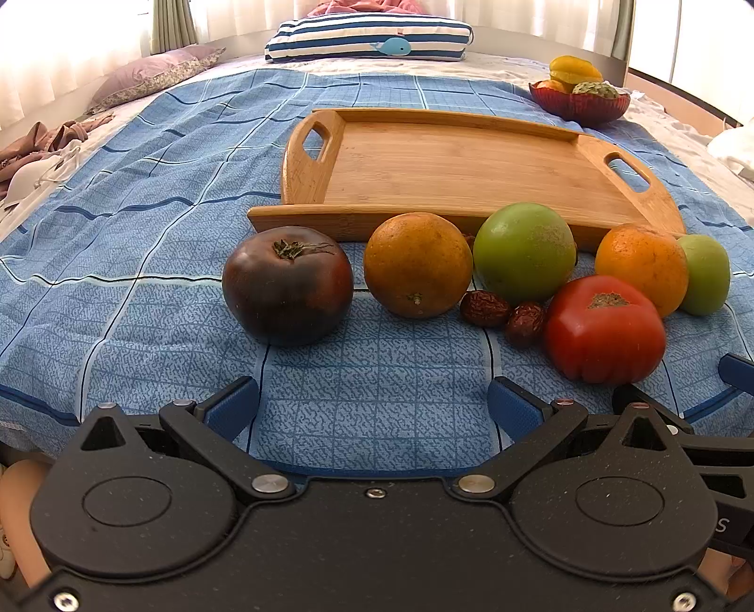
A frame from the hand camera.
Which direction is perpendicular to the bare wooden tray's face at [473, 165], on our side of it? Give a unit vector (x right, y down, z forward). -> (0.01, -0.67, -0.74)
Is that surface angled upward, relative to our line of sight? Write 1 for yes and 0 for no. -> 1
